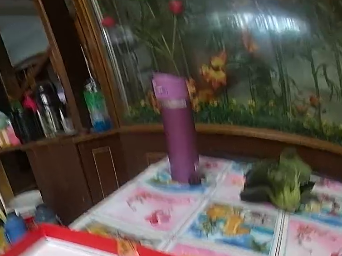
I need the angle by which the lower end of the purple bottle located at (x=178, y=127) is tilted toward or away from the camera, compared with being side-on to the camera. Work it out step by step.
Ends: lower (x=187, y=184); upper (x=165, y=72)
Axis, upper to lower (right, down, forward): x=0.15, y=0.98, z=0.16
Result: Away by 10 degrees
